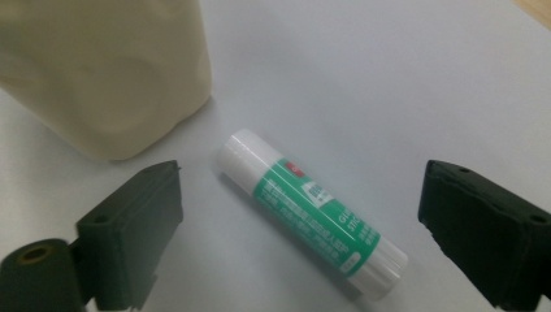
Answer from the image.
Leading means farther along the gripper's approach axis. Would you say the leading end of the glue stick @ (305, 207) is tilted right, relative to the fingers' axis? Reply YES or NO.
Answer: NO
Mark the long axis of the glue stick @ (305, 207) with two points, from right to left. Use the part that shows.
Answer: (393, 285) and (228, 140)
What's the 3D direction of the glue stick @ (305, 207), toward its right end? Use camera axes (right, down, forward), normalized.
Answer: x=0.74, y=0.63, z=-0.26
